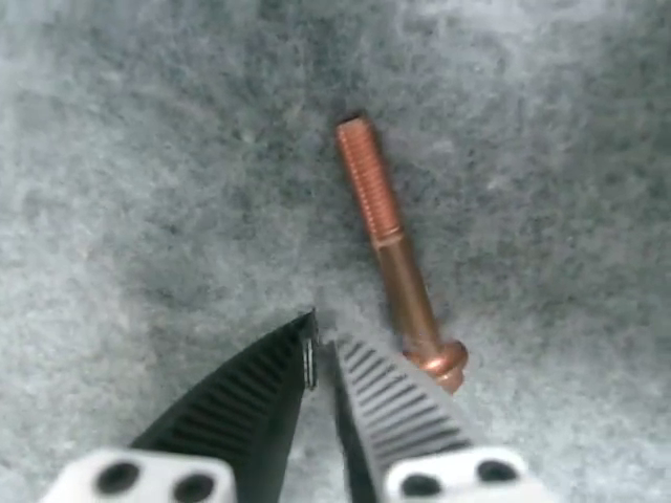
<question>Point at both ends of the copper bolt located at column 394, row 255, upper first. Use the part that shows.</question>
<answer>column 347, row 120 and column 444, row 394</answer>
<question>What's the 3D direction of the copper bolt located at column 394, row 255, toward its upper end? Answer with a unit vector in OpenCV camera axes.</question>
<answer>[-0.35, -0.88, -0.31]</answer>
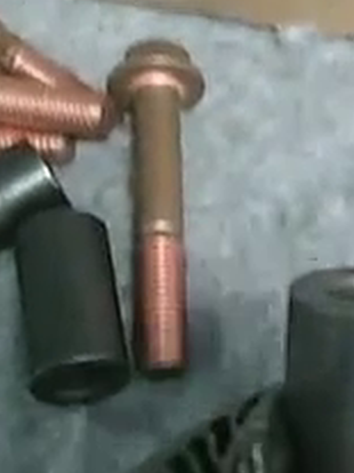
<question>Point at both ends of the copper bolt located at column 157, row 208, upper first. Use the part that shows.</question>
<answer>column 153, row 41 and column 161, row 374</answer>
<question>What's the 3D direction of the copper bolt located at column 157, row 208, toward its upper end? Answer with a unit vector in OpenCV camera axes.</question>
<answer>[-0.03, -0.87, 0.48]</answer>
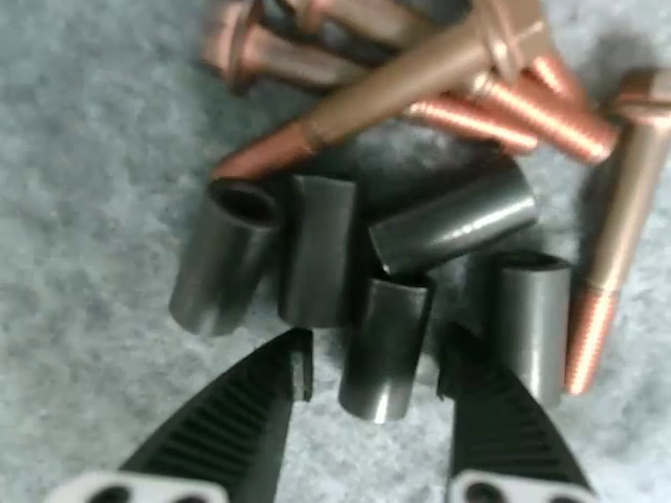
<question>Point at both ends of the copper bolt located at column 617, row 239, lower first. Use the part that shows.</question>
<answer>column 573, row 394 and column 663, row 69</answer>
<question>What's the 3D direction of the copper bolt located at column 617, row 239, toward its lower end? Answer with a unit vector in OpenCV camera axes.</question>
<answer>[-0.09, 0.95, 0.31]</answer>
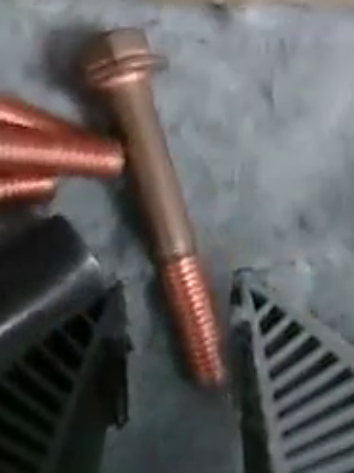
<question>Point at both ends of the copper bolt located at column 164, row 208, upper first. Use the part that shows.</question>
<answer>column 112, row 31 and column 216, row 386</answer>
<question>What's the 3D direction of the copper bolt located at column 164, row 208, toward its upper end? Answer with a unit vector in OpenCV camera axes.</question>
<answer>[-0.28, -0.96, -0.02]</answer>
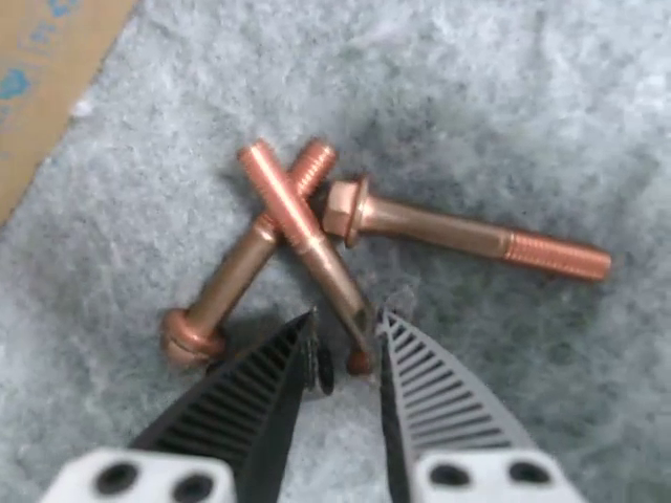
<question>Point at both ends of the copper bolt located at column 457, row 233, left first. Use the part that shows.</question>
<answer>column 326, row 203 and column 609, row 268</answer>
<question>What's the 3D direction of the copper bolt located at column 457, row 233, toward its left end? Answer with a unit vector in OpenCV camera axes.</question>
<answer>[-0.97, -0.22, 0.00]</answer>
